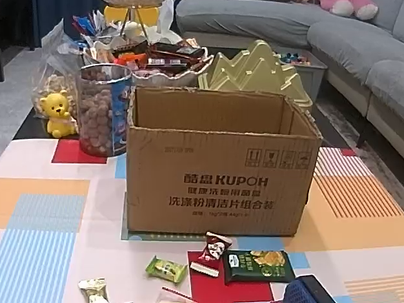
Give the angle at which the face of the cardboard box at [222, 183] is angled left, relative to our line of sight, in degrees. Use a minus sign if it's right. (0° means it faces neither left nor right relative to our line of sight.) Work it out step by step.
Normal (right, down, forward): [0.09, 0.49, -0.87]
Result: -9

